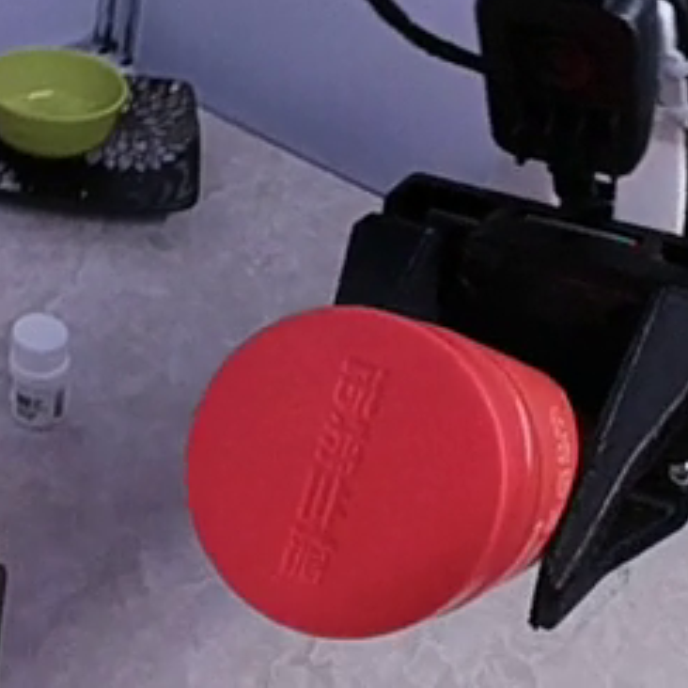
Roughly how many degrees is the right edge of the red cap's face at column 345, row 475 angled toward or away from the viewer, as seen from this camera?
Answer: toward the viewer by 23 degrees
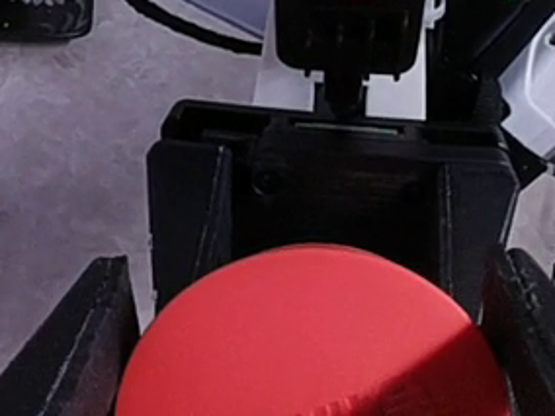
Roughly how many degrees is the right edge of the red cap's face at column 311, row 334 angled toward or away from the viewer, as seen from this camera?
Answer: 0 degrees
